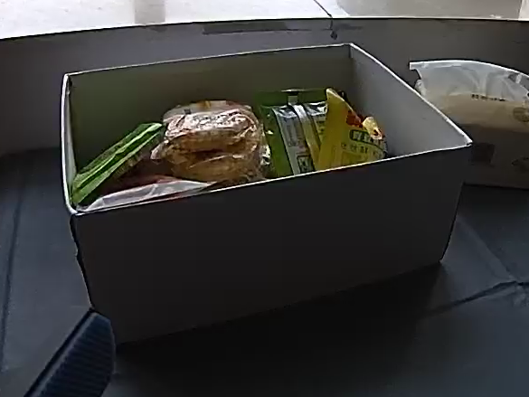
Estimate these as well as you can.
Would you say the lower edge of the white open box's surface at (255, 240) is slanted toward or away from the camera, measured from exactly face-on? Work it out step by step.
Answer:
Normal (right, down, forward): x=0.33, y=0.56, z=-0.76
Result: Away
